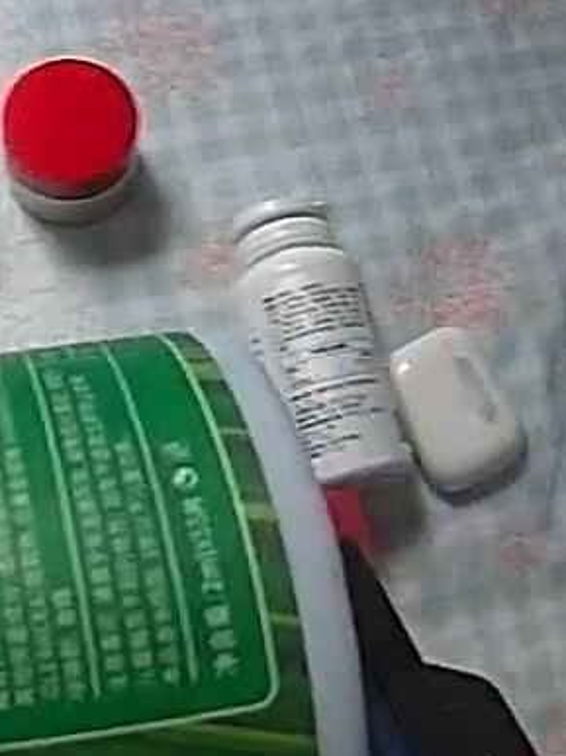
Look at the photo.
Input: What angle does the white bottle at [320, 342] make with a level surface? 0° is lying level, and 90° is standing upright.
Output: 3 degrees
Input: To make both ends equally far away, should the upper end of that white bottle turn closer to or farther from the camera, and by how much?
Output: turn it 17 degrees closer to the camera
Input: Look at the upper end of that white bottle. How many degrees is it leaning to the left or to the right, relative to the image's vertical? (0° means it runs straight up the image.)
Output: 20 degrees to the left
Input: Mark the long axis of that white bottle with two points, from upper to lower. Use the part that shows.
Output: [267, 199] and [369, 486]
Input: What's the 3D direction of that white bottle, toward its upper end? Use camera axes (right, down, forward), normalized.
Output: x=-0.31, y=-0.91, z=0.28
